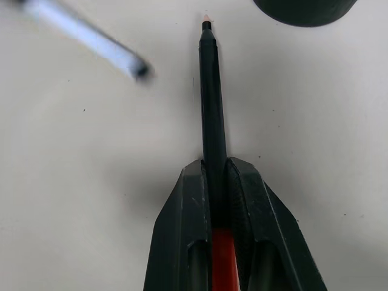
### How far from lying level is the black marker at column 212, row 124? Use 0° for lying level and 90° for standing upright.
1 degree

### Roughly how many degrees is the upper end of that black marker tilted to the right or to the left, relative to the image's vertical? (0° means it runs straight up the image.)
3 degrees left

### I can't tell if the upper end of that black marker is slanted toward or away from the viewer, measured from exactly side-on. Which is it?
Away

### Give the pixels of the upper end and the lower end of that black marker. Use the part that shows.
column 206, row 15 and column 218, row 227

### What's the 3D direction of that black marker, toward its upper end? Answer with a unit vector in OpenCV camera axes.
(-0.03, -0.96, 0.28)

